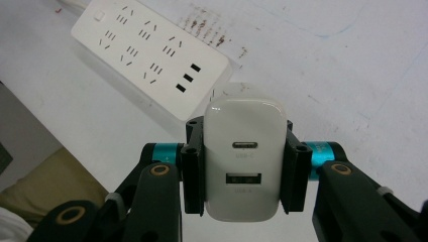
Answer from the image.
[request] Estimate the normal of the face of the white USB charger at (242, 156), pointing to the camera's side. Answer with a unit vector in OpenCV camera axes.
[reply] x=-0.01, y=0.26, z=-0.96
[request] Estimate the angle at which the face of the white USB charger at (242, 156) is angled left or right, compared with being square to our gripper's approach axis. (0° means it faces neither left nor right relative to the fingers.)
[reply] 1 degree left.
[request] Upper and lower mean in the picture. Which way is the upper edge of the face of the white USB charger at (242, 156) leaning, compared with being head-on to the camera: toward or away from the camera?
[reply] Toward the camera.
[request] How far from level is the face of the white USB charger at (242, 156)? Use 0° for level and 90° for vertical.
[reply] 27 degrees.
